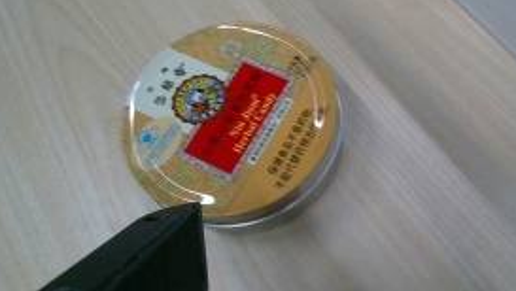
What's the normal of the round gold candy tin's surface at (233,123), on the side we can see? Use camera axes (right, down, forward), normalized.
[-0.26, -0.41, -0.87]

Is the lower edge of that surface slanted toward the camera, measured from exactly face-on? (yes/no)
Yes

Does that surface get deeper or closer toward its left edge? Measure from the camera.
Deeper

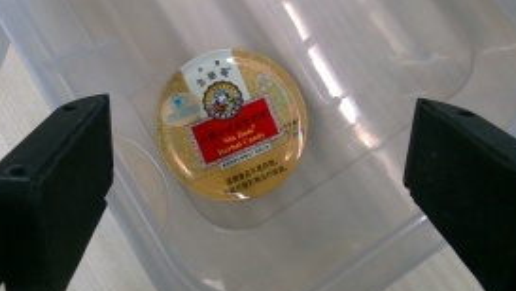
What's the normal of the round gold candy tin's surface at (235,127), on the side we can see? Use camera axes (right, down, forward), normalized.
[0.12, 0.03, -0.99]

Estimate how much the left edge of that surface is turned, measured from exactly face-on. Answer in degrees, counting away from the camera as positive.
-4

